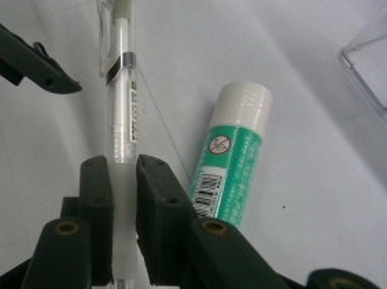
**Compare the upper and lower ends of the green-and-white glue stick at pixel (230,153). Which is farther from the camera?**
The upper end.

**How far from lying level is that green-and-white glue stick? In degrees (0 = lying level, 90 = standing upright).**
0 deg.

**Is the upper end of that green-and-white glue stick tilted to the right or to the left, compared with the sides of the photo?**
To the right.

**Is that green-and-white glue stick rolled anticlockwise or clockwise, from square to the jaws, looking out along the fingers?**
Clockwise.

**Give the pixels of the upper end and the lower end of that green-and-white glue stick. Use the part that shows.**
(251,82) and (209,219)

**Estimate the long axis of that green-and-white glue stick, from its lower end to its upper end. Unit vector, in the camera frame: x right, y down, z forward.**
x=0.28, y=-0.87, z=0.41

